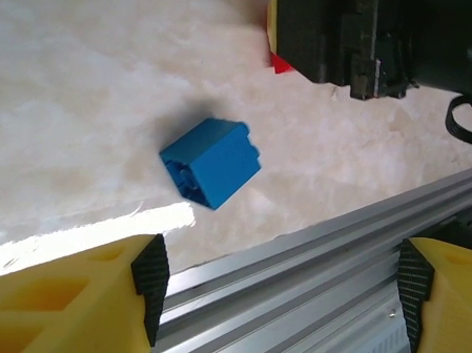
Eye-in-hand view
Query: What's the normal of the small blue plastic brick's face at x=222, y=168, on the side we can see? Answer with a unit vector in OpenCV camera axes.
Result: [0.62, 0.18, -0.76]
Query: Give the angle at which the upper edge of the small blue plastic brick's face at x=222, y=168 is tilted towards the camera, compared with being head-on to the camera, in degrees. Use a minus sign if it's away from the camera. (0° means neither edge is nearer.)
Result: 12
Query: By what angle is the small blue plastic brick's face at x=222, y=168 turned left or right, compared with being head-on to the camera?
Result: 37 degrees right.
